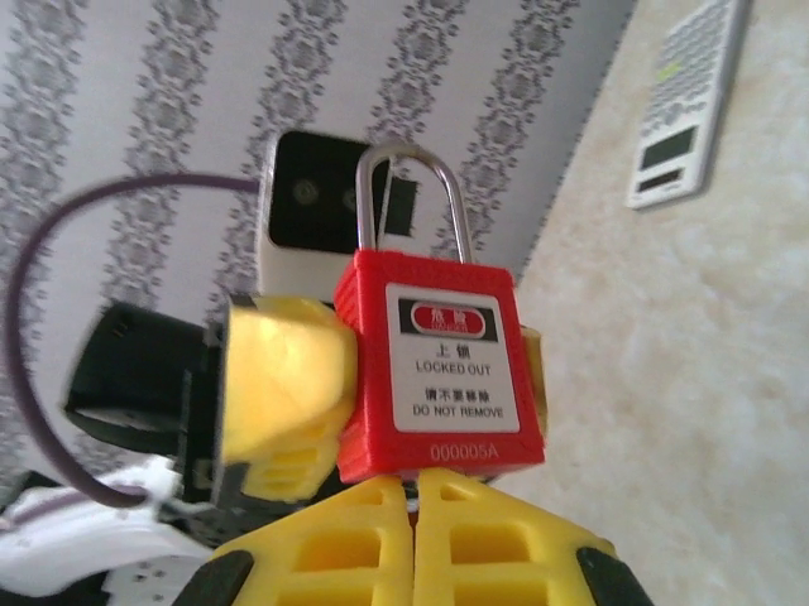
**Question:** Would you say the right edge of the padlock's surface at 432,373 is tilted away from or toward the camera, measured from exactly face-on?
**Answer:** away

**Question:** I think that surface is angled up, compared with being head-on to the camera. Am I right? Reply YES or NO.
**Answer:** YES

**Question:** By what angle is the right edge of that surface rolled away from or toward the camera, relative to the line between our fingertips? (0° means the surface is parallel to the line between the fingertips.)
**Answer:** 20° away

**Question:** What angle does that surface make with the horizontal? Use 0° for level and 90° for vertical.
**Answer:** 87°

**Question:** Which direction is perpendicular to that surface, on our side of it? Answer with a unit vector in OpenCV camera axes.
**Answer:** (0.35, -0.38, -0.86)

